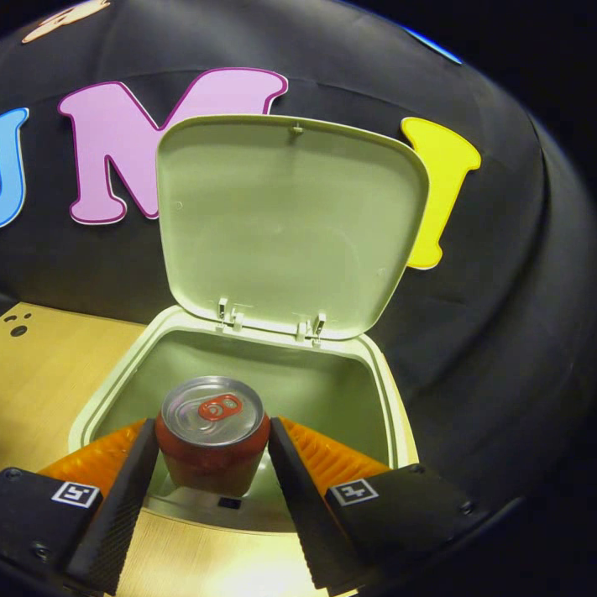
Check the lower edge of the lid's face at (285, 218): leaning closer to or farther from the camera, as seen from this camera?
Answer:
Farther.
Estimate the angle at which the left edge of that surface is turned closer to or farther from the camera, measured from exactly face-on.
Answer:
5° farther.
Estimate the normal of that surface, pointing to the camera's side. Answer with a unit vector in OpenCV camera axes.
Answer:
(-0.07, 0.58, -0.81)
